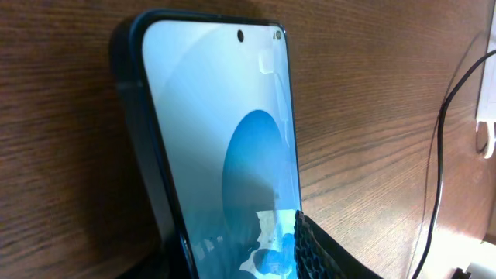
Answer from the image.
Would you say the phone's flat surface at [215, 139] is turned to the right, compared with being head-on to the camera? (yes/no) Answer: Yes
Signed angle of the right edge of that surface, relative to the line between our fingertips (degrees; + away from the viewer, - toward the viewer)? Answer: 48
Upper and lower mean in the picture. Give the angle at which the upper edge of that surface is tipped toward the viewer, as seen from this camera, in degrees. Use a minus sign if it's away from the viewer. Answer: 3
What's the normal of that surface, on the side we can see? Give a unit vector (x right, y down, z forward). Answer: (0.74, 0.04, -0.67)
